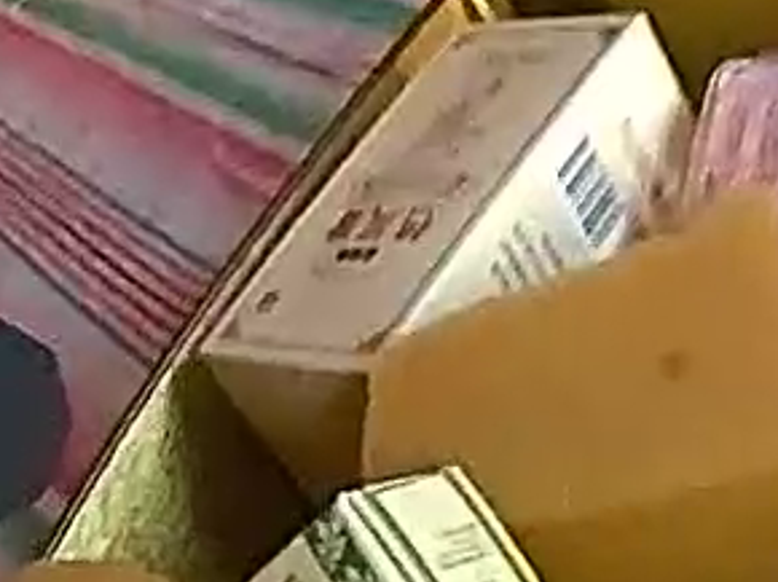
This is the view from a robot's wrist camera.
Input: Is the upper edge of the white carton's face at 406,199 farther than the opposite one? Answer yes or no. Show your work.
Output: Normal (right, down, forward): [-0.51, -0.69, -0.52]
Result: Yes.
